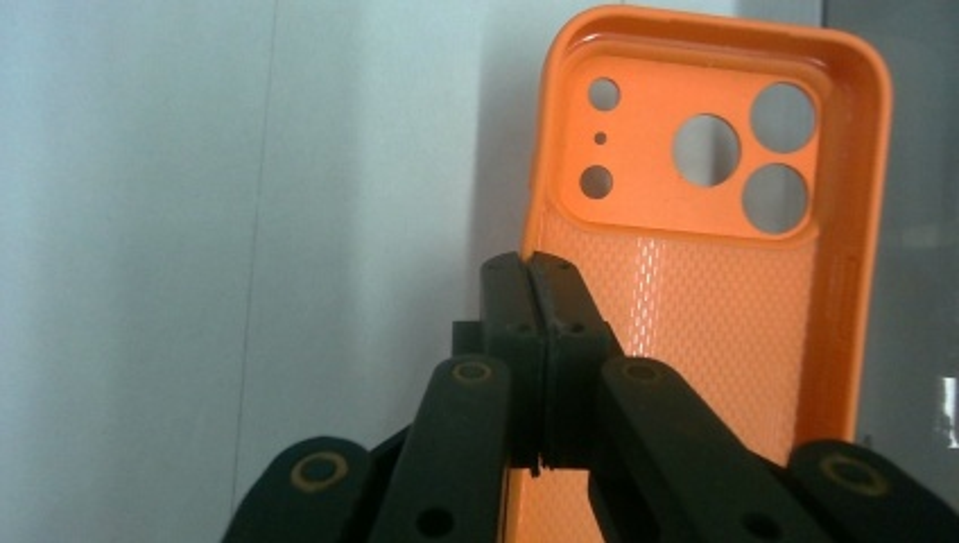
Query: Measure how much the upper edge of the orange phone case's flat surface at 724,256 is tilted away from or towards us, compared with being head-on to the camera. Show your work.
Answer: Normal (right, down, forward): x=-0.05, y=0.09, z=-1.00
Result: Towards us by 4 degrees.
